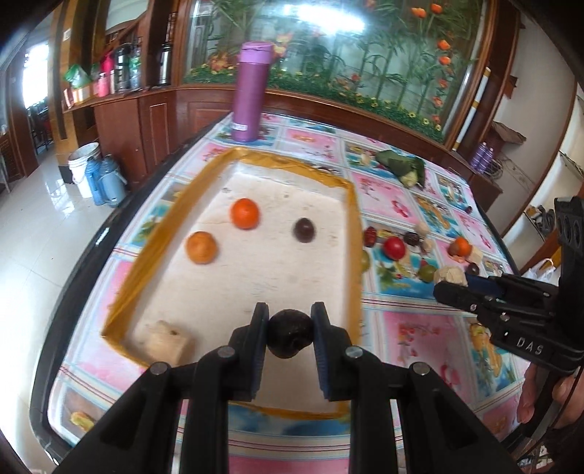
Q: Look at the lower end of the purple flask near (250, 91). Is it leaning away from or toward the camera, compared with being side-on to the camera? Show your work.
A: Ends: lower (243, 142); upper (258, 41)
Axis, upper to lower (right, down, forward): x=-0.20, y=0.69, z=0.69
Result: Away
